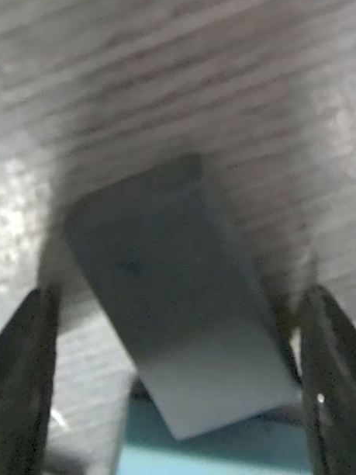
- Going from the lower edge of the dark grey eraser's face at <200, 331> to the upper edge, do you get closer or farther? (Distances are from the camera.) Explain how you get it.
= Normal (right, down, forward): [-0.03, 0.60, -0.80]
Result: closer
